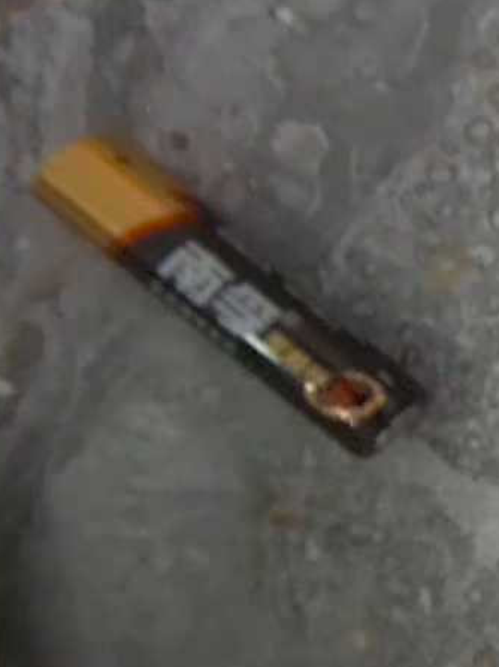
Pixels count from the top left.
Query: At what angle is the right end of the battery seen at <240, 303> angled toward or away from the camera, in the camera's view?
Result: toward by 19°
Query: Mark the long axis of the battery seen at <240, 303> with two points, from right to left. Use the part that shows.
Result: <393, 432> and <60, 151>
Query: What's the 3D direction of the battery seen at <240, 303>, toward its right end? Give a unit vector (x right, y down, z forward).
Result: [0.66, 0.68, -0.31]
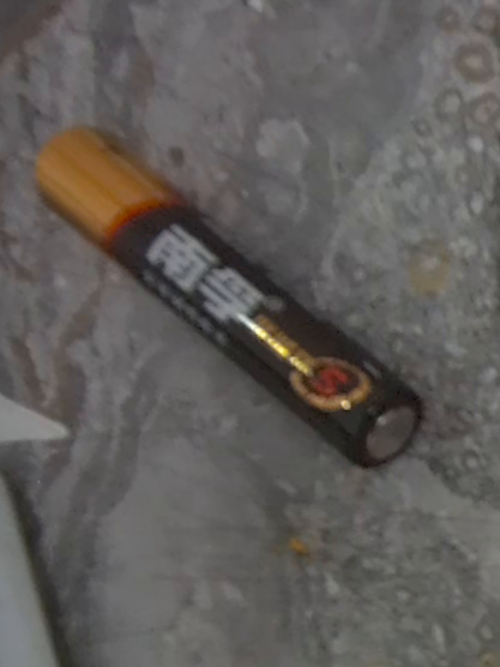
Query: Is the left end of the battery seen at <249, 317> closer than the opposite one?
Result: no
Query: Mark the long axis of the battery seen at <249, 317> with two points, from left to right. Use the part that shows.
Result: <46, 145> and <405, 448>
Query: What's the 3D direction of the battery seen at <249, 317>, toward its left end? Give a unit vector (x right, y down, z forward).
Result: [-0.61, -0.54, 0.58]
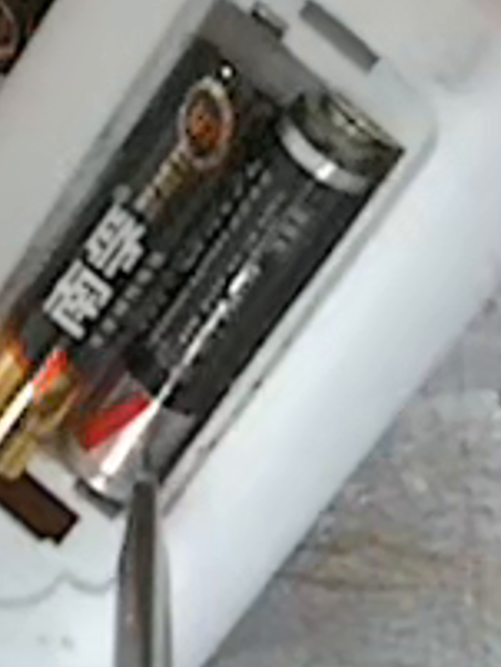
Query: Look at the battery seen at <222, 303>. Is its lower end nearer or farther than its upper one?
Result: farther
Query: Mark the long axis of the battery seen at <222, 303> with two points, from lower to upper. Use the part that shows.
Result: <88, 488> and <358, 116>
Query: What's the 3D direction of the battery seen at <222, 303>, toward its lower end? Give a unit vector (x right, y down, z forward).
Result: [-0.57, 0.72, 0.39]
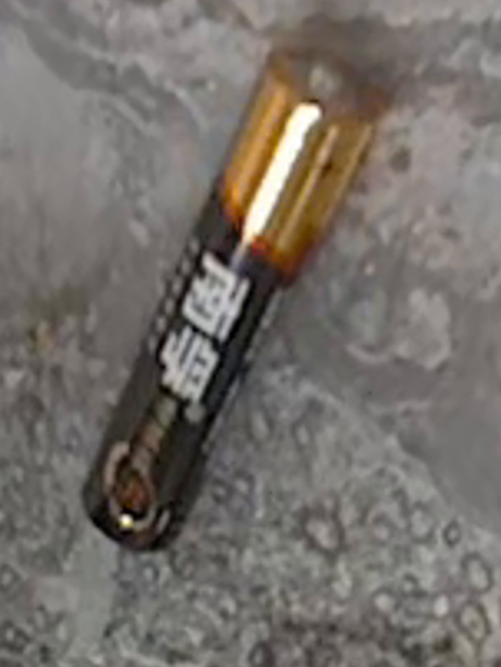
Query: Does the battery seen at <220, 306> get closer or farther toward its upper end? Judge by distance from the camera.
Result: closer
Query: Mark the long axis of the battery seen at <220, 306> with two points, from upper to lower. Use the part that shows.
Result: <339, 60> and <108, 538>
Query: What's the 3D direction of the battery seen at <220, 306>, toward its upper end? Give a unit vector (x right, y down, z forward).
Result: [0.44, -0.79, -0.44]
